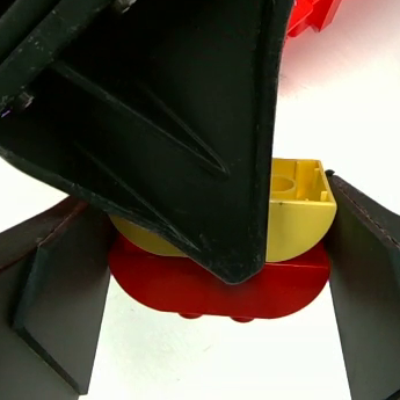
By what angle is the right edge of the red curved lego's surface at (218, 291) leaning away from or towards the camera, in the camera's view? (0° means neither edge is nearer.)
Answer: 5° towards
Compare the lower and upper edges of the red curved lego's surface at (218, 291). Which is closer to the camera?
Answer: Upper
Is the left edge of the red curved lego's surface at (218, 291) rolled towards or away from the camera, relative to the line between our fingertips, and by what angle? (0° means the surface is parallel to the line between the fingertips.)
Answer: 3° away
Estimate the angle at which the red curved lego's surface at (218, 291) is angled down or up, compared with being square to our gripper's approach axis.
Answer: 31° up
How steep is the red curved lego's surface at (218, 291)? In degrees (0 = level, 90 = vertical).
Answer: 36°
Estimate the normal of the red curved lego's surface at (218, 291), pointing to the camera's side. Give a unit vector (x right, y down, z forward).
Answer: [-0.11, 0.47, -0.87]
